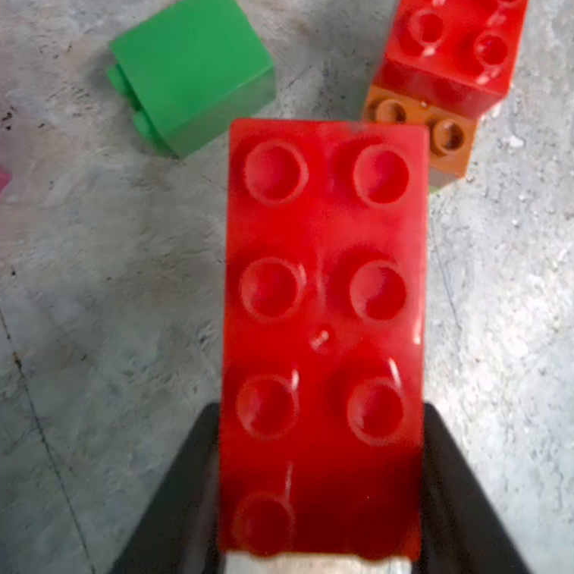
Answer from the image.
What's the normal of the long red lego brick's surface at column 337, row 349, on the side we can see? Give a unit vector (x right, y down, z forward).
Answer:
[-0.04, 0.20, -0.98]
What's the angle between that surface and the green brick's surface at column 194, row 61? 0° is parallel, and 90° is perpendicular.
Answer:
9°
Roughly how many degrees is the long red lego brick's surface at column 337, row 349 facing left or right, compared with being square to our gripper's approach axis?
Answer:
1° right
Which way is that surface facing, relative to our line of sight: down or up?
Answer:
down
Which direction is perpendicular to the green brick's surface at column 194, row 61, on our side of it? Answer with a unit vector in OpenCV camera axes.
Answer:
[0.00, 0.05, -1.00]
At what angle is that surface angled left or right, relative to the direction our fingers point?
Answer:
4° right
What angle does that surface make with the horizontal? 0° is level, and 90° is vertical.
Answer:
1°
